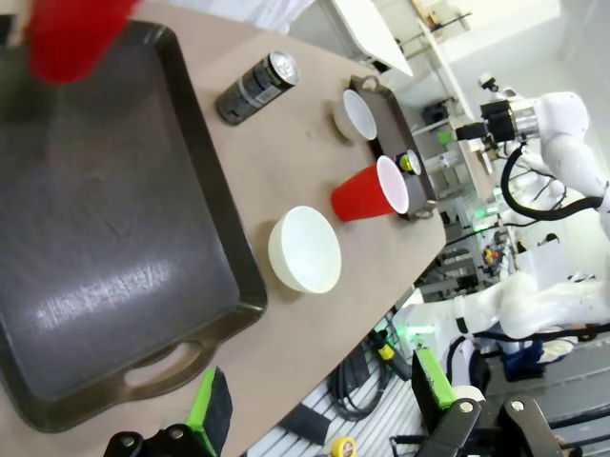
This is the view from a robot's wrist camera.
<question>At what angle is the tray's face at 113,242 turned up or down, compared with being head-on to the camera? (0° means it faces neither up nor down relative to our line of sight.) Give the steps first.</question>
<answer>Normal (right, down, forward): [0.76, -0.28, -0.59]
Result: up by 15°</answer>
